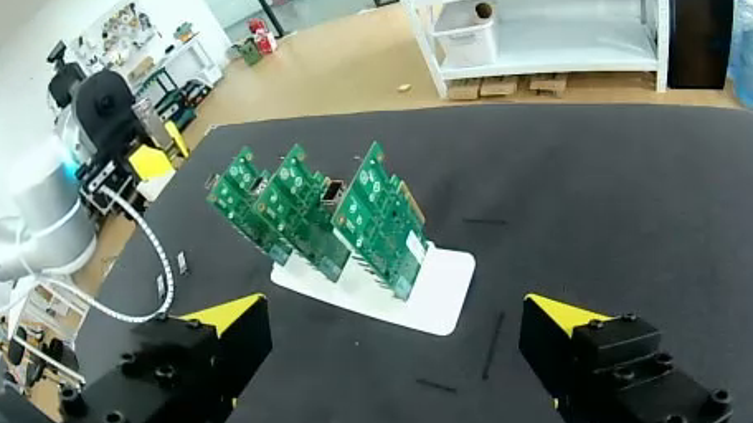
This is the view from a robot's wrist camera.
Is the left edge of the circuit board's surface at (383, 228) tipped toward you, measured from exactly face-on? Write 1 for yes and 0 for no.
1
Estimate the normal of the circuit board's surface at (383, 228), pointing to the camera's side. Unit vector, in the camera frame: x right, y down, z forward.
x=0.82, y=0.09, z=-0.56
